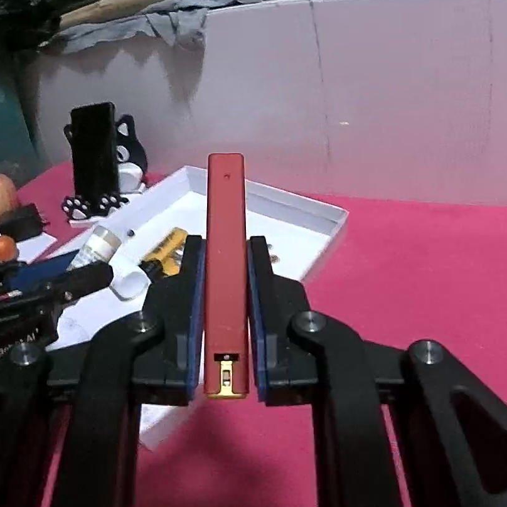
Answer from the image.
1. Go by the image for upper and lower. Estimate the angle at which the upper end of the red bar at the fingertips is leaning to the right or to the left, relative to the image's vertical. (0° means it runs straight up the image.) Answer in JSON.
{"direction": "none", "degrees": 0}
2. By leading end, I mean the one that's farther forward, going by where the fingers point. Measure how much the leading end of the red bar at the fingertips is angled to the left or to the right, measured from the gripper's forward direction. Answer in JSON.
{"direction": "right", "degrees": 1}
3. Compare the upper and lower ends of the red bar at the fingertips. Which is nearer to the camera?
lower
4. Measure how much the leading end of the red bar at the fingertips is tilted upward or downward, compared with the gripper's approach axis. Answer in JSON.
{"direction": "up", "degrees": 34}
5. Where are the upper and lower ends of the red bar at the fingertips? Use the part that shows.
(227, 154) and (225, 397)
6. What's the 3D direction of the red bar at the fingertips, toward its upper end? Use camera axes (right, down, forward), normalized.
x=-0.03, y=-0.91, z=0.42
